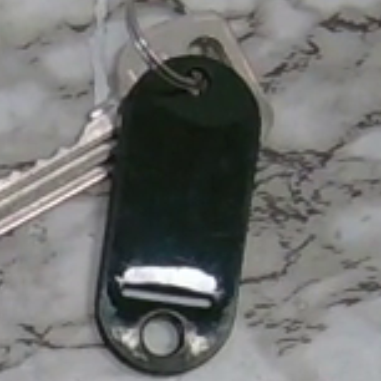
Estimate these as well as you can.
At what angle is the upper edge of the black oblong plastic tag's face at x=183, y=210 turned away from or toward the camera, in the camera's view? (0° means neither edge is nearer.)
away by 19°
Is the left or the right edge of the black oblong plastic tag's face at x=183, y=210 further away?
right
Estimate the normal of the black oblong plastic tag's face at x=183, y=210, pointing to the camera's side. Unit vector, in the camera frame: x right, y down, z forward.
(0.33, -0.33, -0.89)
